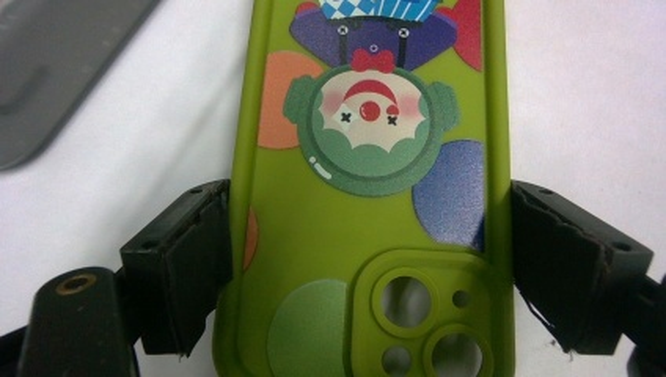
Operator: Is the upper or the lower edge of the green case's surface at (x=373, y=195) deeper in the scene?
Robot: Upper.
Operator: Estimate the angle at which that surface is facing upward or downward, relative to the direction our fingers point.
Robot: Up by 29 degrees.
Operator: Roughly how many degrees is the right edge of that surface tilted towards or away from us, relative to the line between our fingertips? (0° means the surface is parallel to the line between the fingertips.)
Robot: Towards by 2 degrees.
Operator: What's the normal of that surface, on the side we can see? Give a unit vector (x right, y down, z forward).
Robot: x=-0.03, y=-0.20, z=-0.98
